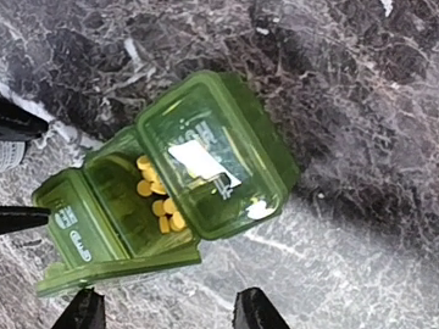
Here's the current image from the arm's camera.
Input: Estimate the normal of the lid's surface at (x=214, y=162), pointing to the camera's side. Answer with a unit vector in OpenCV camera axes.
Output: (-0.38, 0.26, -0.89)
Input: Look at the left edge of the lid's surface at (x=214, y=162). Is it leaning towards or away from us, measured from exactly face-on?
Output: away
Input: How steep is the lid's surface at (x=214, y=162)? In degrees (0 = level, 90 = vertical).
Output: 2°
